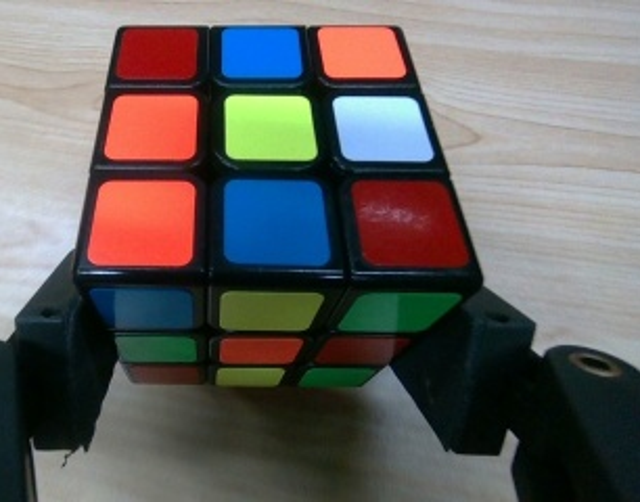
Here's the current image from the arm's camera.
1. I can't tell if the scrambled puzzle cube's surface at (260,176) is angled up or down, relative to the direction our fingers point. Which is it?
up
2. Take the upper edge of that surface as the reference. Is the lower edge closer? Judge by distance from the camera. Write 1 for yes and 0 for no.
1
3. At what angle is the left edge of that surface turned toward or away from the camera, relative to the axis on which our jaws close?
away by 1°
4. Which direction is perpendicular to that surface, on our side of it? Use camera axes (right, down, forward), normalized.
x=0.20, y=-0.46, z=-0.86
